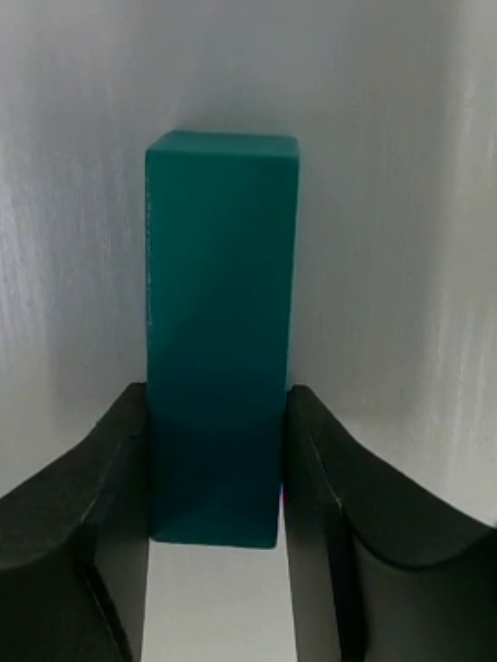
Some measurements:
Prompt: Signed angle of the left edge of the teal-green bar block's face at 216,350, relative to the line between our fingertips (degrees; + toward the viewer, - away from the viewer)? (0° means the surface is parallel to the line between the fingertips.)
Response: -3

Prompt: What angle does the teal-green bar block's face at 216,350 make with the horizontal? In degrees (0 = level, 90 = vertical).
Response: 1°

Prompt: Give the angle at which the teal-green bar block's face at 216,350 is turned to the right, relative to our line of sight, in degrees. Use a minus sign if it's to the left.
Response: -4

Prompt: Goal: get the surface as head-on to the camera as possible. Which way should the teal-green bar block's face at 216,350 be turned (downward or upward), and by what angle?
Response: turn it upward by 23°

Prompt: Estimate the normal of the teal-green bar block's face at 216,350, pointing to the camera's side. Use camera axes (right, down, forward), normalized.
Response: [-0.02, 0.37, -0.93]

